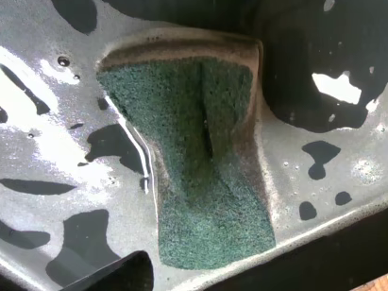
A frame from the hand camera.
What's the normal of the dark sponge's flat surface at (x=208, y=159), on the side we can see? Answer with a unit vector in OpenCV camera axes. [0.01, 0.48, -0.88]
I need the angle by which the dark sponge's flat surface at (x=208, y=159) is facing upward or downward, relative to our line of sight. Downward by 31 deg.
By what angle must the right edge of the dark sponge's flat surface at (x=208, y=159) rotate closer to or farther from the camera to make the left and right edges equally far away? Turn it closer to the camera by 3 deg.
